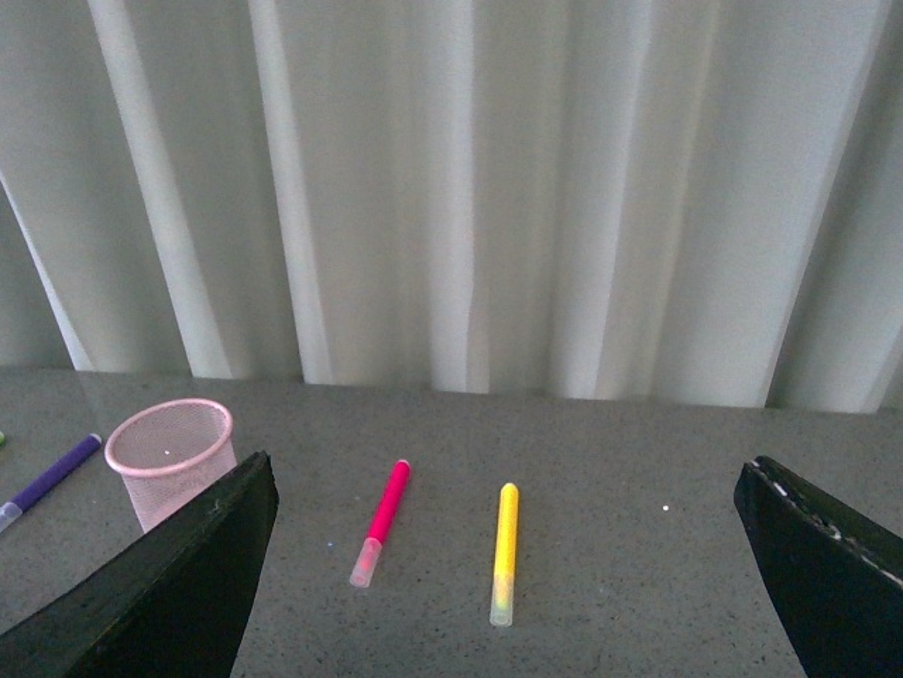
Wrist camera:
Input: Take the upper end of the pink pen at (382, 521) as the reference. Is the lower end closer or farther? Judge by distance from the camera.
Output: Closer.
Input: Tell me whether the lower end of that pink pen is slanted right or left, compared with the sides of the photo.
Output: Left.
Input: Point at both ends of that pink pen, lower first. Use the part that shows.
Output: (357, 586) and (406, 460)
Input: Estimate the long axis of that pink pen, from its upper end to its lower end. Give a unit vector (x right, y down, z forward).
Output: x=-0.21, y=0.53, z=-0.82
